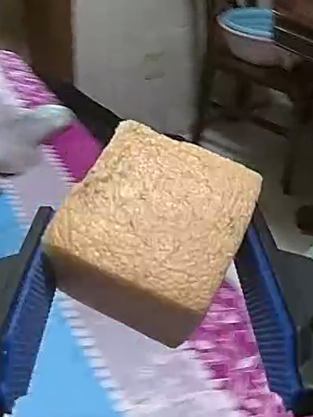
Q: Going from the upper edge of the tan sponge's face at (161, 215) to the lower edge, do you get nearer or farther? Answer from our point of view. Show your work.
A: Normal (right, down, forward): [0.12, -0.40, -0.91]
Result: nearer
